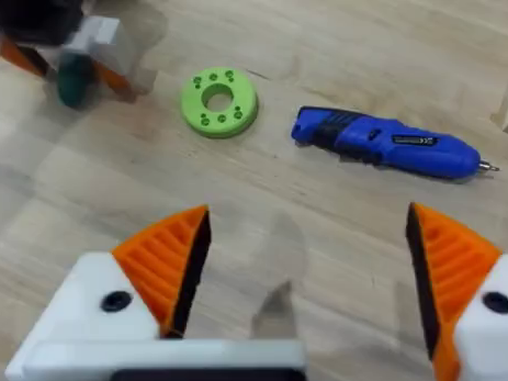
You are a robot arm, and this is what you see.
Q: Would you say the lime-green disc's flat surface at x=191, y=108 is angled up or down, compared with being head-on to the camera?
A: Up.
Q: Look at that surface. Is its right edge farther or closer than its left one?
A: Closer.
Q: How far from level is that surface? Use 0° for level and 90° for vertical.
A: 0°.
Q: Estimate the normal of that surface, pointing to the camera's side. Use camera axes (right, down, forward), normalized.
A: (-0.11, -0.32, -0.94)
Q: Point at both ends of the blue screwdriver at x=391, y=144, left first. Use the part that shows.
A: x=294, y=122 and x=498, y=169
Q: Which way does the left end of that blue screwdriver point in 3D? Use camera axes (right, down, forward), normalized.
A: (-0.94, -0.24, 0.25)
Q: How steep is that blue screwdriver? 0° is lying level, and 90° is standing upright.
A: 3°.
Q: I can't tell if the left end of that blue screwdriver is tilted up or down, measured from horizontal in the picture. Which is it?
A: Up.
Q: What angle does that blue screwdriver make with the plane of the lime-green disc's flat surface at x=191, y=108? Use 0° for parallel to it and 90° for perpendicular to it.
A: 3°.
